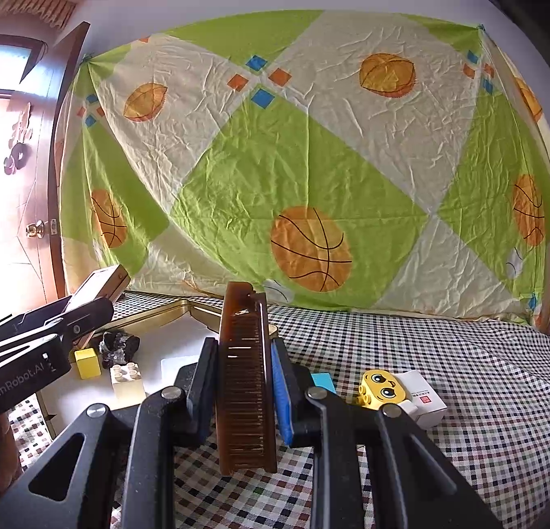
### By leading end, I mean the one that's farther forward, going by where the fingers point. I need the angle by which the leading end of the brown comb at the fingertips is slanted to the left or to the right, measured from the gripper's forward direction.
2° left

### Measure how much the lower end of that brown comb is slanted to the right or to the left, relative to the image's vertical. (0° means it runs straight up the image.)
2° right

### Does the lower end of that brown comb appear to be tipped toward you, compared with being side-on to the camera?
Yes

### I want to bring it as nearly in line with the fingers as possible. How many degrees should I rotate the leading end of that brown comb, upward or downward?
Turn it 36° down

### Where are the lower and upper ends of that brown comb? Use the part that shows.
column 248, row 475 and column 241, row 281

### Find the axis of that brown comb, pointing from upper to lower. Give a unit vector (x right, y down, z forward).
(0.11, 0.73, -0.67)

